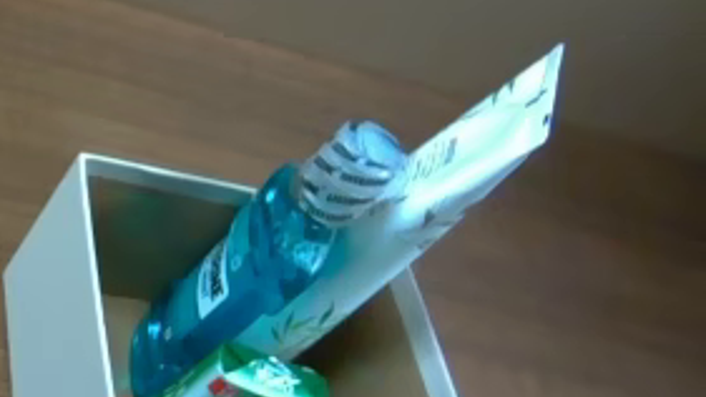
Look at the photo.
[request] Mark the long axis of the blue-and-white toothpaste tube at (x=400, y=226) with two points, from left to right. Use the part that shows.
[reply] (x=262, y=364) and (x=573, y=54)
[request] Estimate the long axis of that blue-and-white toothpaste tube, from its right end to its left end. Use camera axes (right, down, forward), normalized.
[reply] [-0.64, 0.76, 0.16]
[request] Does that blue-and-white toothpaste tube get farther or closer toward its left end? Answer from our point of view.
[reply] farther
